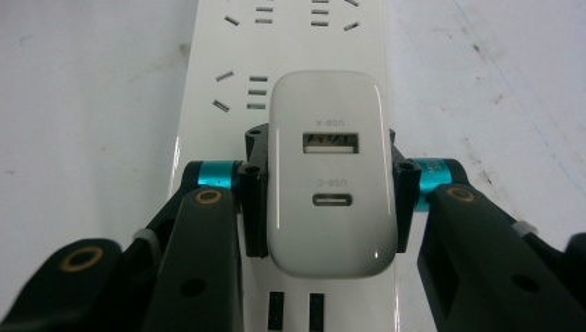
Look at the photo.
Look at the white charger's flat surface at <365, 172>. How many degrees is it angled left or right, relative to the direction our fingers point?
2 deg left

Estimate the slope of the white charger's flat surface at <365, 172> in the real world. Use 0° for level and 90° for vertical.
3 deg

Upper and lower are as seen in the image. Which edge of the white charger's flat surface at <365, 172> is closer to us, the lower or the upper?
the lower edge

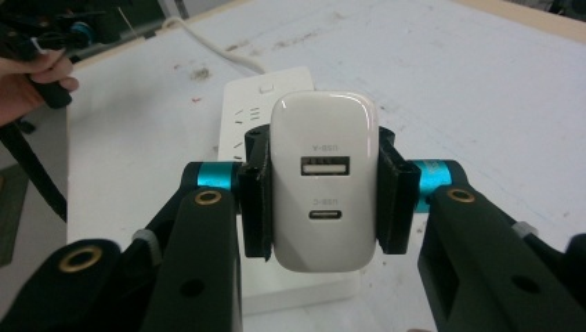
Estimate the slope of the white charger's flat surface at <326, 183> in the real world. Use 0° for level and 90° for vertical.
48 deg

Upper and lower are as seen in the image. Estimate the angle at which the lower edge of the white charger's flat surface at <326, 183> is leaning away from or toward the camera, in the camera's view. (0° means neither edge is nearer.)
10 deg away from the camera

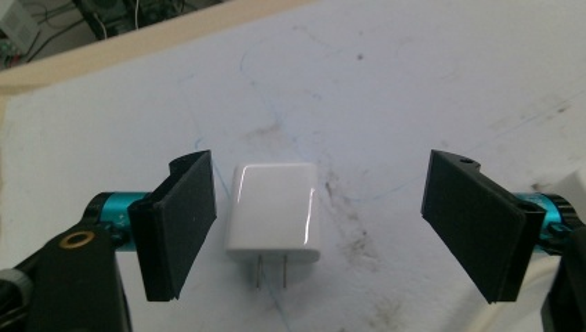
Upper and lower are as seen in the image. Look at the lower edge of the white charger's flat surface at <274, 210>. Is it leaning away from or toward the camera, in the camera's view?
toward the camera

